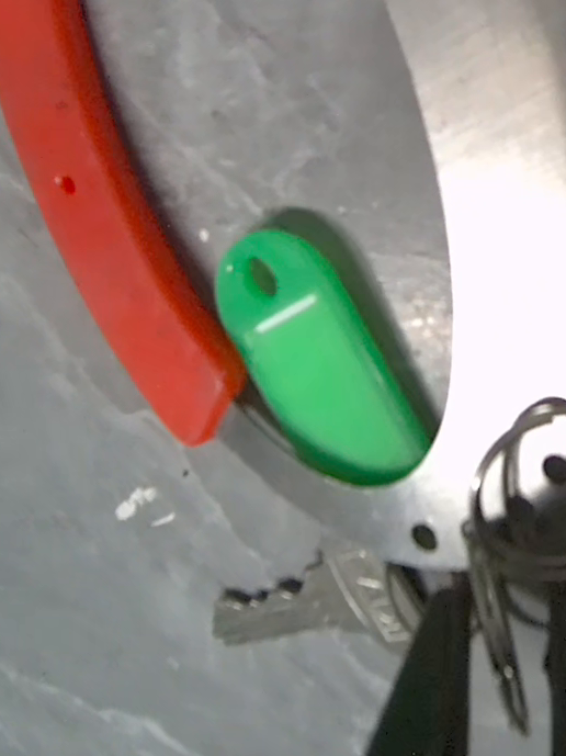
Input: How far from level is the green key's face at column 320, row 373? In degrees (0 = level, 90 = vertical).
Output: 1 deg.
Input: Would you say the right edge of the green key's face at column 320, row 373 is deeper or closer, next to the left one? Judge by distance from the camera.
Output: Closer.
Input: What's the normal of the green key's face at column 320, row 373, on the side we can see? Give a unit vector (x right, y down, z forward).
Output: [-0.56, 0.41, -0.72]
